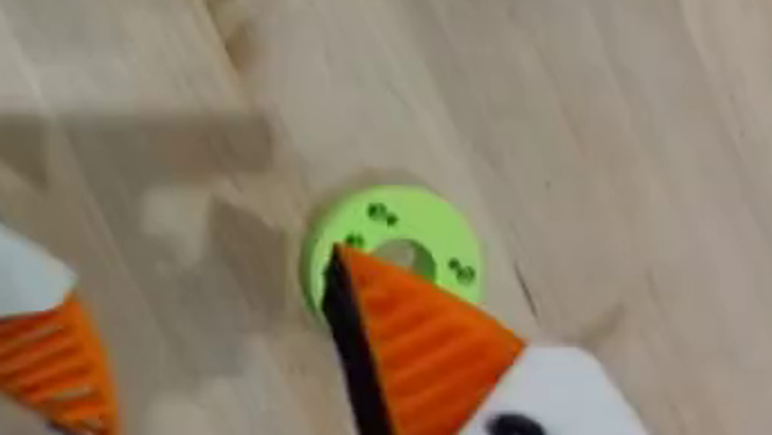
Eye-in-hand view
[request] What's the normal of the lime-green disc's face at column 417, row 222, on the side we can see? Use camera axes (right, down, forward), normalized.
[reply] (0.37, 0.14, -0.92)
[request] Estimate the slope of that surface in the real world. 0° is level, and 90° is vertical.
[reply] 3°.
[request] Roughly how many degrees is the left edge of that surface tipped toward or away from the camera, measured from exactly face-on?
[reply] Toward by 24°.
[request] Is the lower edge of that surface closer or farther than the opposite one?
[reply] Farther.
